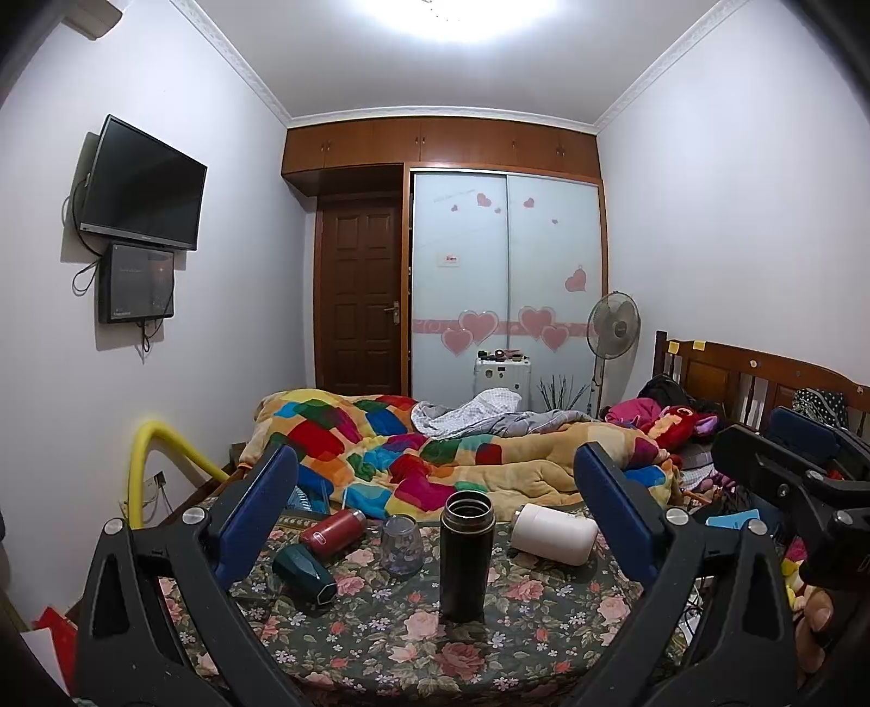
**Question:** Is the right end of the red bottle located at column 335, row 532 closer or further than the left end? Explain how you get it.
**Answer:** Ends: right column 364, row 514; left column 306, row 550
Axis, left to right (right, down, forward): x=0.54, y=-0.14, z=0.83
Result: further

